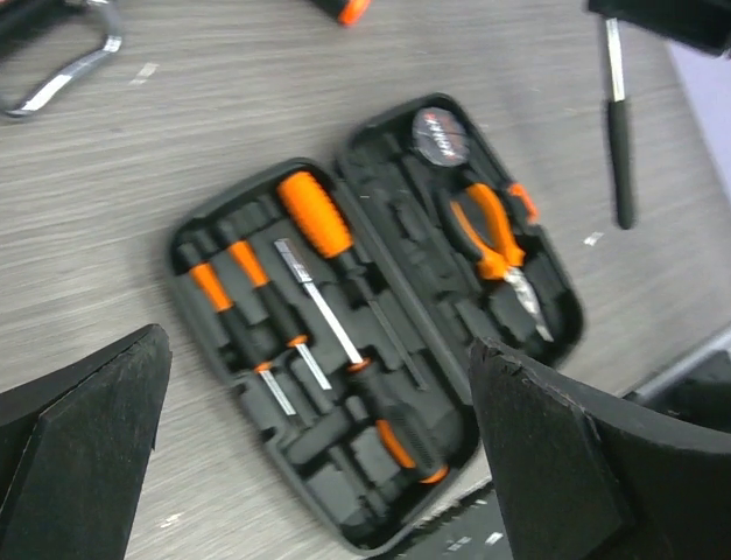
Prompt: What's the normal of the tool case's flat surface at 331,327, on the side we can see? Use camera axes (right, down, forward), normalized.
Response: [0.48, -0.19, -0.86]

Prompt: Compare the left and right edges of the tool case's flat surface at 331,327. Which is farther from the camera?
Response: right

